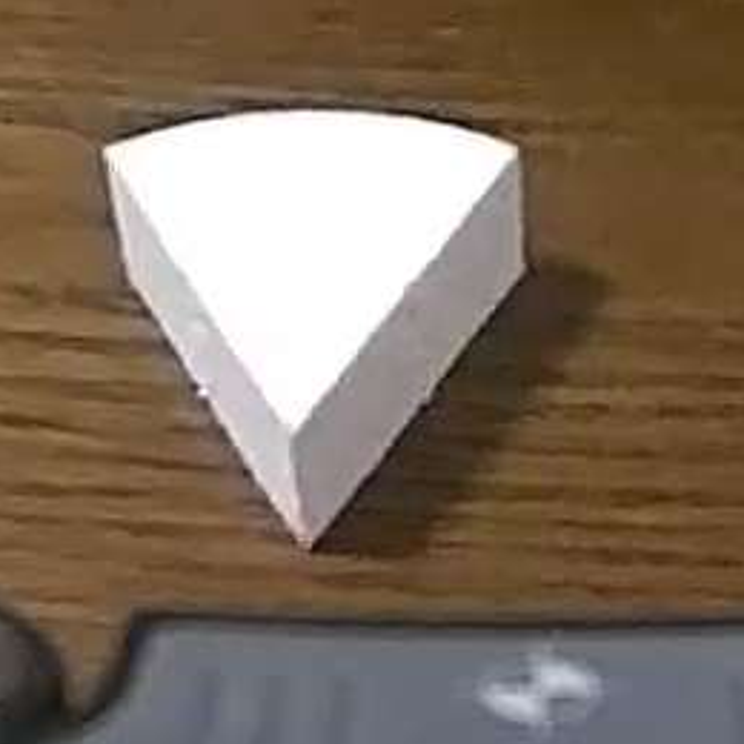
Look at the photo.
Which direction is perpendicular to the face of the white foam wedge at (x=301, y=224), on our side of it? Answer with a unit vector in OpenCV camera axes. [-0.07, -0.61, -0.79]
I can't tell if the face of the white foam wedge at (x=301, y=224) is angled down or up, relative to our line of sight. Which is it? Up.
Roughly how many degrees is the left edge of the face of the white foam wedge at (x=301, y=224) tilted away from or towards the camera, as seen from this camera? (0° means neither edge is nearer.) Away by 7°.
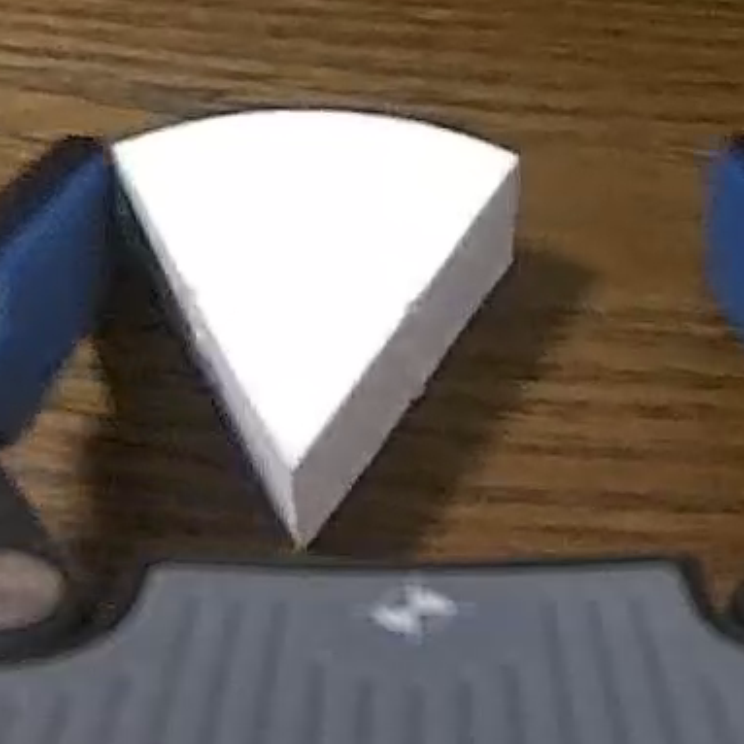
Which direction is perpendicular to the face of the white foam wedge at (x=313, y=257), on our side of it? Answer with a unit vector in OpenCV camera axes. [-0.02, -0.46, -0.89]
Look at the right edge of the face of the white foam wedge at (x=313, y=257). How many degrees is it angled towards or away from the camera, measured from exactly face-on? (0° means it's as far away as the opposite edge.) Towards by 3°.
